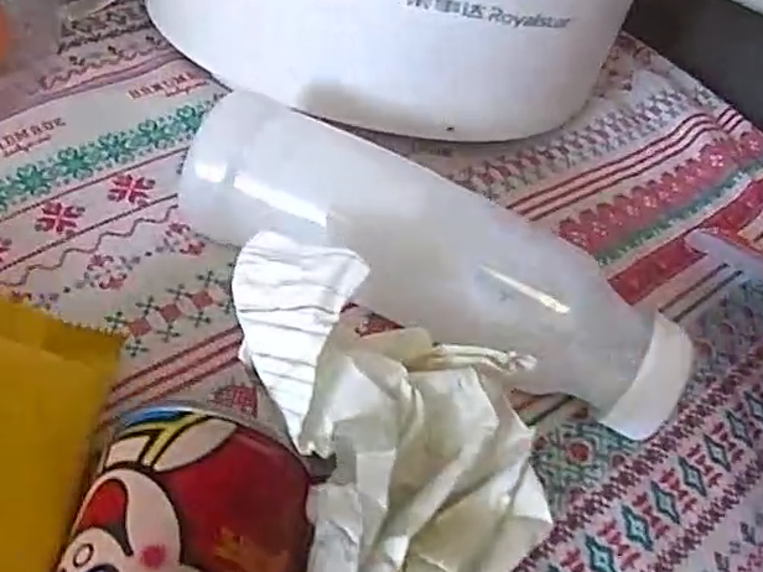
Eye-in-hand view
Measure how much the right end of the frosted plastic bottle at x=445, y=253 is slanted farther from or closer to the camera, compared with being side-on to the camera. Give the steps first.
Ends: right x=676, y=403; left x=197, y=131
Axis, left to right (right, down, forward): (0.88, 0.47, -0.06)
Result: 1° closer

